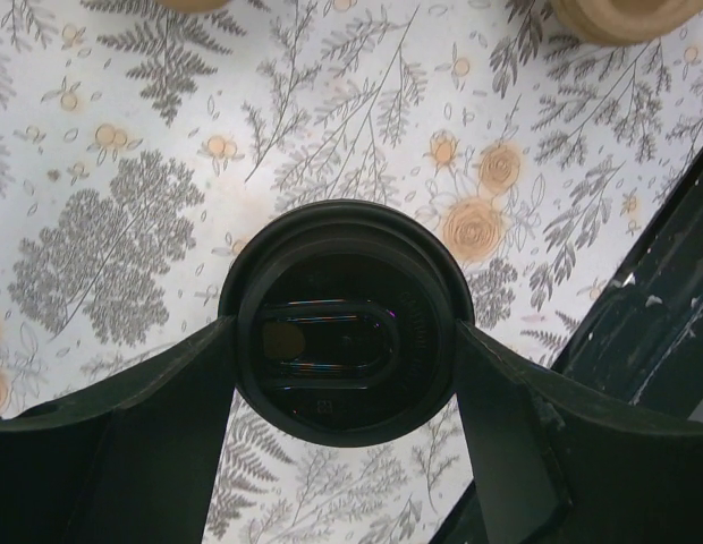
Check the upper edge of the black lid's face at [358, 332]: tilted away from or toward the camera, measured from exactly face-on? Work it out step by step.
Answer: Normal (right, down, forward): (-0.07, 0.11, -0.99)
Result: toward
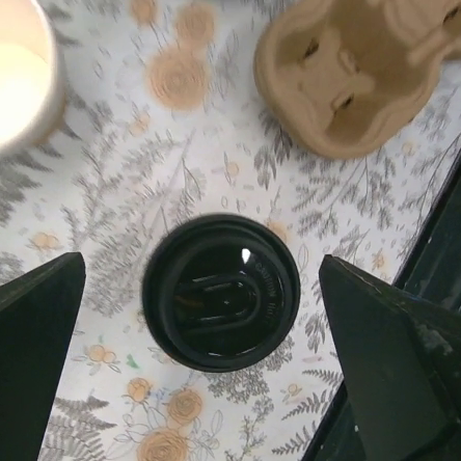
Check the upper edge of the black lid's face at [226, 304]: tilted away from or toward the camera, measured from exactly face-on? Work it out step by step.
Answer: Normal (right, down, forward): (0.24, 0.12, -0.96)
Result: toward
